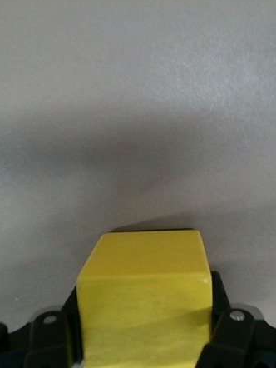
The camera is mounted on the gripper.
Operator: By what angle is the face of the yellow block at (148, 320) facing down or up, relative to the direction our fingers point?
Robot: 0 degrees
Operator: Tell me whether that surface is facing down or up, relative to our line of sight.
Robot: Down
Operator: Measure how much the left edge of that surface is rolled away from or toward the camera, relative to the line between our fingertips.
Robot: 1 degree toward
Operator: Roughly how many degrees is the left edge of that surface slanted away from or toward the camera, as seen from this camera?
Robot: 3 degrees away
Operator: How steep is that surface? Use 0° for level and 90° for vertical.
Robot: 2 degrees
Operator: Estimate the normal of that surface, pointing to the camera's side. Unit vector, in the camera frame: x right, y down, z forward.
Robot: x=-0.08, y=0.16, z=-0.98
